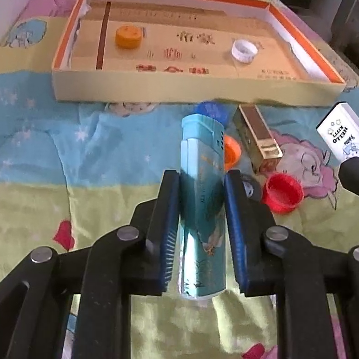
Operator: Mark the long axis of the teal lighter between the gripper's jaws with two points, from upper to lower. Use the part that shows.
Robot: 200,114 and 203,299
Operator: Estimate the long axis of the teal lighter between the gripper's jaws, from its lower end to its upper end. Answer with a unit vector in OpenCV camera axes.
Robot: x=0.02, y=-0.96, z=0.28
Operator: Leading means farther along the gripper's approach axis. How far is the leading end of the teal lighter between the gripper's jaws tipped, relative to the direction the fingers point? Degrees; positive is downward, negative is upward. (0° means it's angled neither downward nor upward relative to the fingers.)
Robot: -44
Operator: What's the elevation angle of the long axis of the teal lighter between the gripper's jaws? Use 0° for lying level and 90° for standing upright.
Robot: 18°
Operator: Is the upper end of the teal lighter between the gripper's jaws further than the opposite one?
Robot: yes
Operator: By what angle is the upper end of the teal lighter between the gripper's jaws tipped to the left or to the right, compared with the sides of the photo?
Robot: left by 1°
